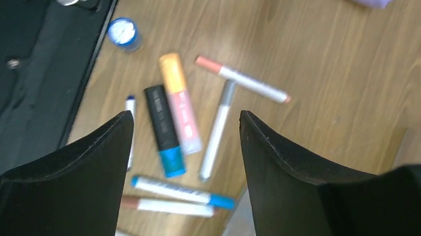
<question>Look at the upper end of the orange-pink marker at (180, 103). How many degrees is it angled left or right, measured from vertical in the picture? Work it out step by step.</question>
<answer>Ends: upper (167, 54); lower (193, 153)
Result: 15 degrees left</answer>
